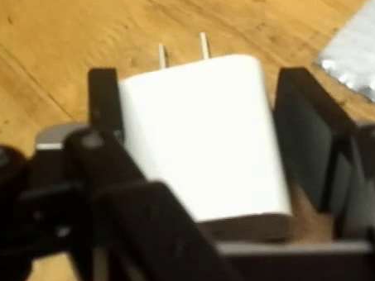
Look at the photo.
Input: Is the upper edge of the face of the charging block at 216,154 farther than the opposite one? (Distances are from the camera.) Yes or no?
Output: yes
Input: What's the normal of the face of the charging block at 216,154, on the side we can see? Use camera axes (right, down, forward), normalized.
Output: [-0.02, -0.31, -0.95]
